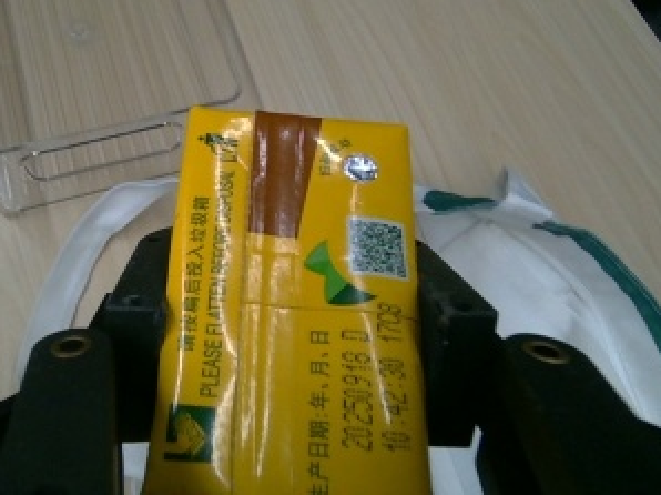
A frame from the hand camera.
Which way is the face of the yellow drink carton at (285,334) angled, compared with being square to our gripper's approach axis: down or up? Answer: up
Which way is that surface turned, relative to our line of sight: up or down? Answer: up
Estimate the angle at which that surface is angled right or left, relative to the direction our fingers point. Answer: 0 deg
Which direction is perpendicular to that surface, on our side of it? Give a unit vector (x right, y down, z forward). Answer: [0.19, -0.34, -0.92]
